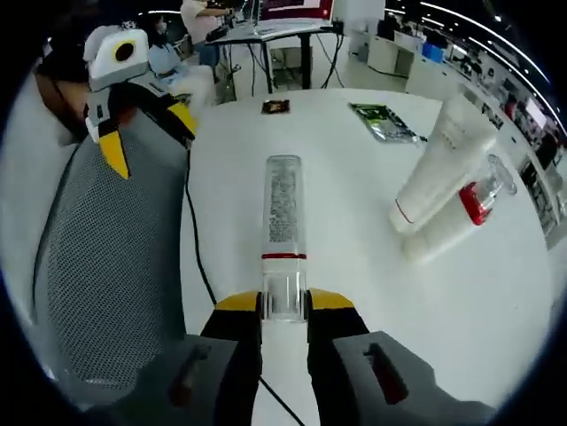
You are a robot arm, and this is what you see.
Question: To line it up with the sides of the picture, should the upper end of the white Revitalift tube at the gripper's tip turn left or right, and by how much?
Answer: Turn it right by 1°.

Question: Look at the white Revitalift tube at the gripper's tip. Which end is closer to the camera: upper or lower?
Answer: The lower end.

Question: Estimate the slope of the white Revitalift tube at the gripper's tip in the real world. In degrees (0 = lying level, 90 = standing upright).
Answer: 5°.

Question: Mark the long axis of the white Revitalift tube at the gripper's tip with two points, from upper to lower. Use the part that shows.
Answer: (283, 155) and (285, 321)

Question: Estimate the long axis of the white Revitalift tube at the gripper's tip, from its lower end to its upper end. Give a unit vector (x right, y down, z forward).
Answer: (-0.01, -0.91, 0.41)

